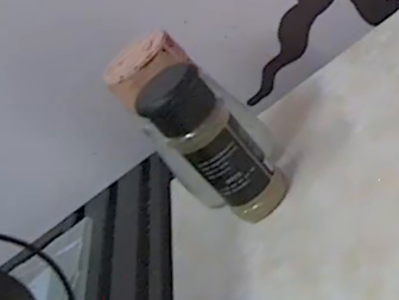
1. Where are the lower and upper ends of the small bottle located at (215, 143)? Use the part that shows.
(274, 209) and (155, 74)
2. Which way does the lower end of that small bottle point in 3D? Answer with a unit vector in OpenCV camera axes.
[0.61, 0.69, 0.39]
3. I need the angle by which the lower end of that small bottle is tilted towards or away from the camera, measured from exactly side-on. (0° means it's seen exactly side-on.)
away by 24 degrees
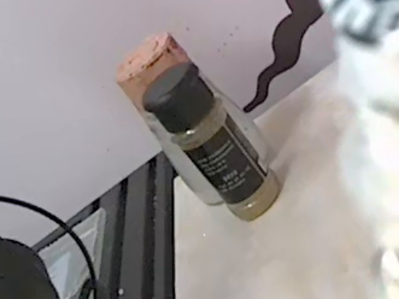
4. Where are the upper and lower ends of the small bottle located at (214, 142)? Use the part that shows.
(159, 74) and (267, 209)
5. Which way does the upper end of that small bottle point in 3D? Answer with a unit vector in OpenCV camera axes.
[-0.60, -0.71, -0.38]
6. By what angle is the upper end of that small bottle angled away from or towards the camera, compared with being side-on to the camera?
towards by 23 degrees
